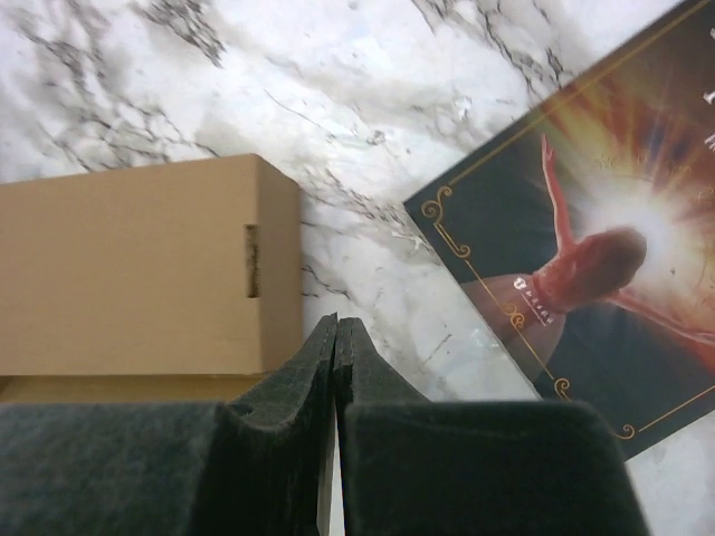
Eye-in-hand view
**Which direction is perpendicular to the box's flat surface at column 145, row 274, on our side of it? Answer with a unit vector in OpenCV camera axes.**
[-0.21, -0.06, -0.98]

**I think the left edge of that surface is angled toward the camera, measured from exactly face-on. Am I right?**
no

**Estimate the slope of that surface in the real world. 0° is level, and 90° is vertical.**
0°

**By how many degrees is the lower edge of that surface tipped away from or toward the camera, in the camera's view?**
3° toward the camera

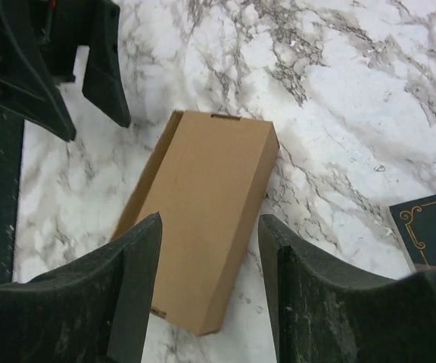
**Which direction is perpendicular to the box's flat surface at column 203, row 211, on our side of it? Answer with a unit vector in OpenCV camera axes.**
[-0.32, -0.37, -0.87]

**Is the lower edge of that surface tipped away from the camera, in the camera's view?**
no

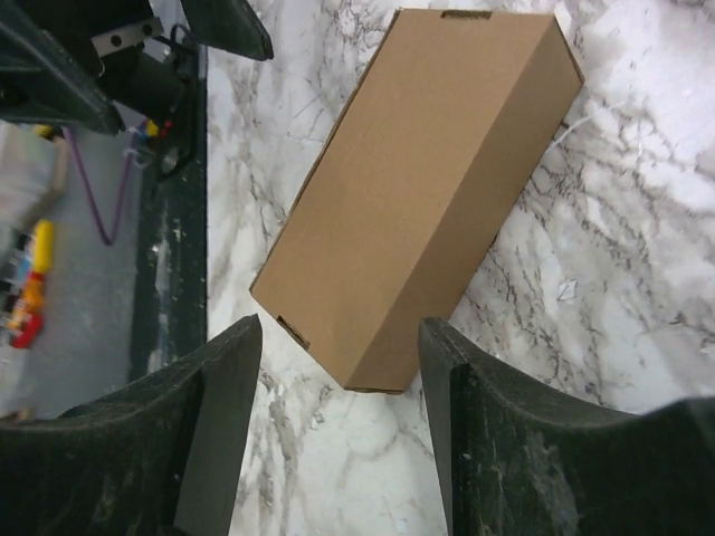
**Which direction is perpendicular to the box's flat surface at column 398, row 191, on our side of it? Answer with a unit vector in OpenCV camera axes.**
[-0.62, -0.24, -0.75]

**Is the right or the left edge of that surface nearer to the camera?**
the right edge

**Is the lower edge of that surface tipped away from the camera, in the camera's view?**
no

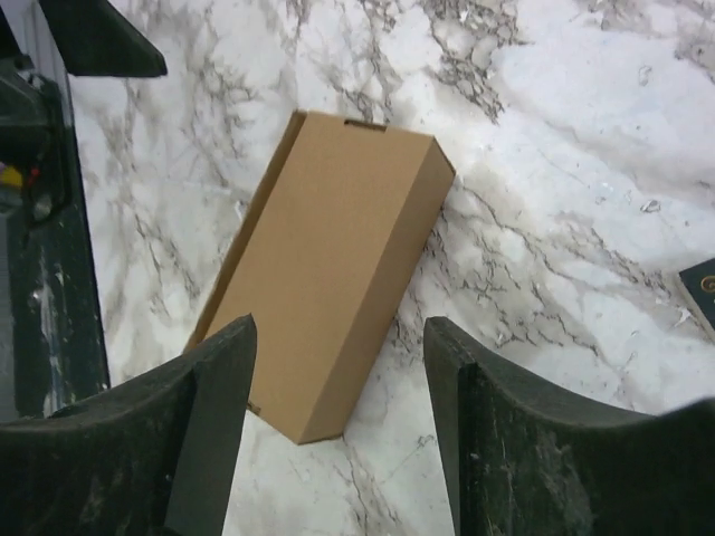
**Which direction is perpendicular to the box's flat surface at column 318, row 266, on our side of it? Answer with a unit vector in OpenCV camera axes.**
[-0.43, -0.23, -0.87]

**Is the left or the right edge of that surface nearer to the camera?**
the right edge

